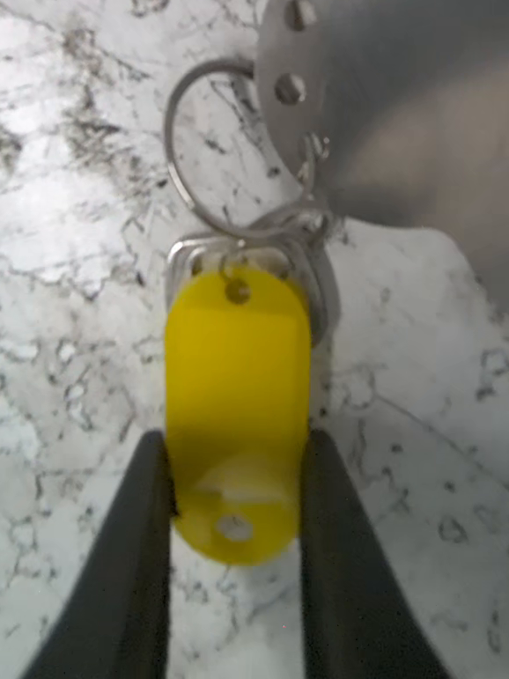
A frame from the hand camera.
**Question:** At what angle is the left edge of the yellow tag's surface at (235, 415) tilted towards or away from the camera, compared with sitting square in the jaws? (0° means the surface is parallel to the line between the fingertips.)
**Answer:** away from the camera by 4 degrees

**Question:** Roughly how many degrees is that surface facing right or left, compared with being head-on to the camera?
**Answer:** left by 4 degrees

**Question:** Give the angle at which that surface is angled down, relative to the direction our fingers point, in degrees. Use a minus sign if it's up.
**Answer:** -19

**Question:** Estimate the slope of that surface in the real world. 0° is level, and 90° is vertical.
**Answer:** 6 degrees

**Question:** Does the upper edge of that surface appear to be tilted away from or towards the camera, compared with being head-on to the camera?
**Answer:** towards the camera

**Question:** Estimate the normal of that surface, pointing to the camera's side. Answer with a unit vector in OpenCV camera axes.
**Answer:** x=-0.03, y=0.44, z=-0.90

